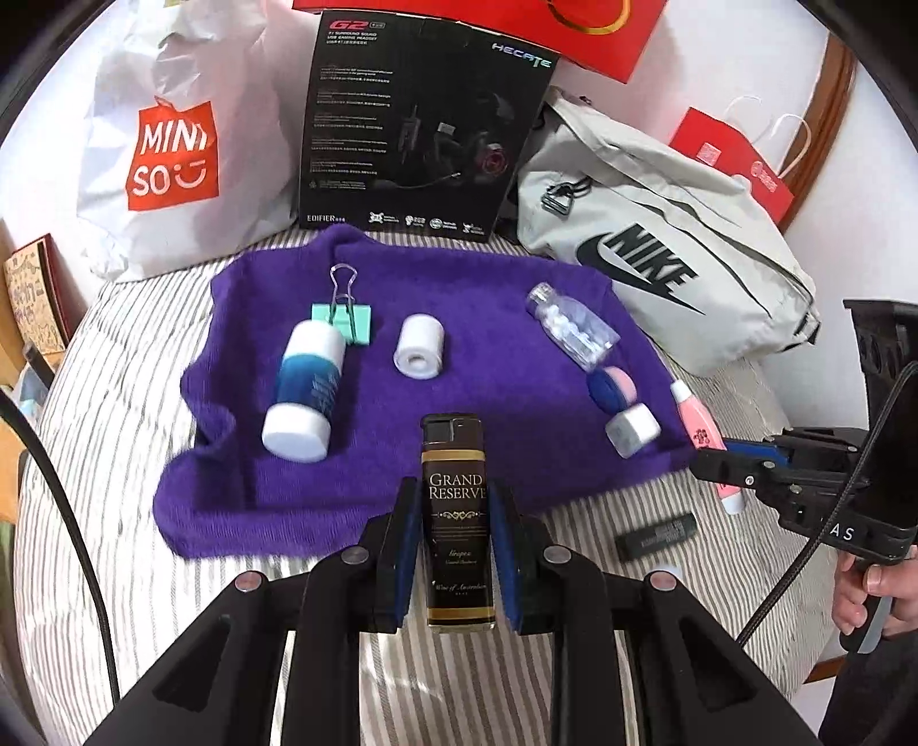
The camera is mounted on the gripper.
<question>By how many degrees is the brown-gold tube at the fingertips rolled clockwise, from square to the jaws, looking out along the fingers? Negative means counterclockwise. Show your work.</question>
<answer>Ends: upper (x=454, y=413); lower (x=459, y=631)
Axis, lower to upper (right, down, forward): x=-0.03, y=-0.87, z=0.48
Fingers: x=-0.02, y=-0.19, z=0.98
Result: -2</answer>
